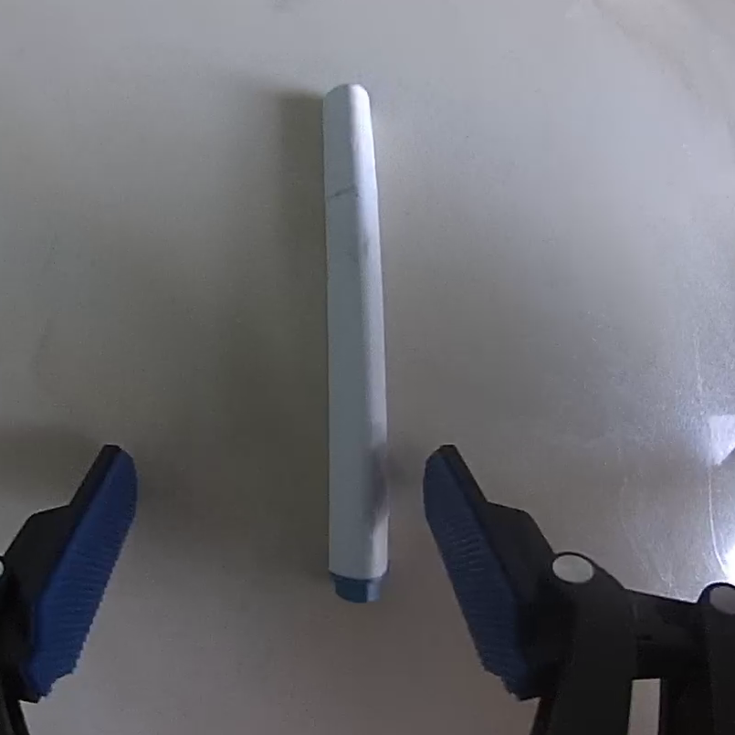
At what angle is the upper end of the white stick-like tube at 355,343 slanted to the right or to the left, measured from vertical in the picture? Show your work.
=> Ends: upper 345,84; lower 354,601
Result: left by 1 deg
